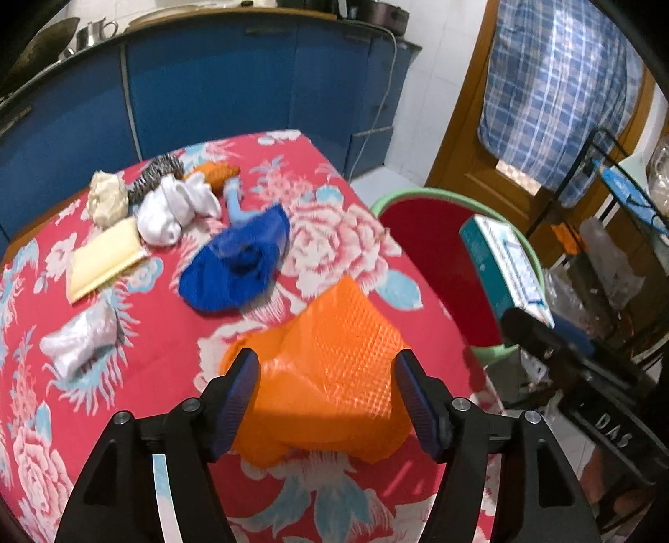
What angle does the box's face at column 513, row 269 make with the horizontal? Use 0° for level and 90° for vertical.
10°
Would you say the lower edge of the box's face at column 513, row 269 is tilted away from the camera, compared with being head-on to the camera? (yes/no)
no
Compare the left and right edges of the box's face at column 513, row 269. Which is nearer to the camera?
the left edge
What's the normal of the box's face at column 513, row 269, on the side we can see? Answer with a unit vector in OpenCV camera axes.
(0.27, -0.50, -0.82)
